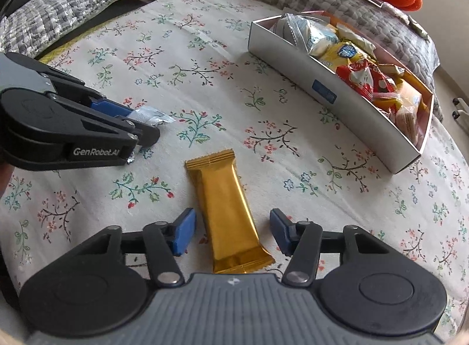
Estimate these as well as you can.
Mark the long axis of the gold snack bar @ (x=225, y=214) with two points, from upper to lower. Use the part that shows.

(x=209, y=153) and (x=243, y=275)

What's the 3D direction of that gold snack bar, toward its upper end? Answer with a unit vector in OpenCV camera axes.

(-0.27, -0.80, 0.54)

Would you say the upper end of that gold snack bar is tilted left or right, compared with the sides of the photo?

left

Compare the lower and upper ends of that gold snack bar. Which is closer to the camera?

lower

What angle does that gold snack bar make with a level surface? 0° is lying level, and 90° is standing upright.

10°

